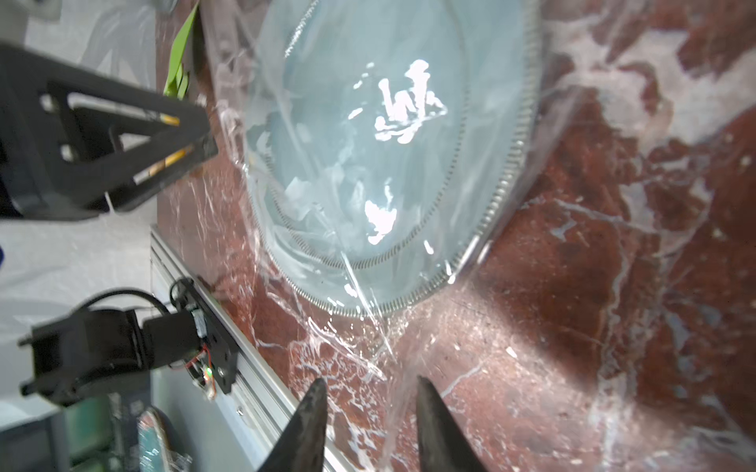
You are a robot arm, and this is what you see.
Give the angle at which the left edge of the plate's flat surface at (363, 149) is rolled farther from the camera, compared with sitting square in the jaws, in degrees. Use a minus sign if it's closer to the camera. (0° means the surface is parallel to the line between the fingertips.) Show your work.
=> Normal (right, down, forward): (-0.59, 0.05, -0.80)
Line between the fingertips: (1.00, 0.01, 0.03)
Result: 38
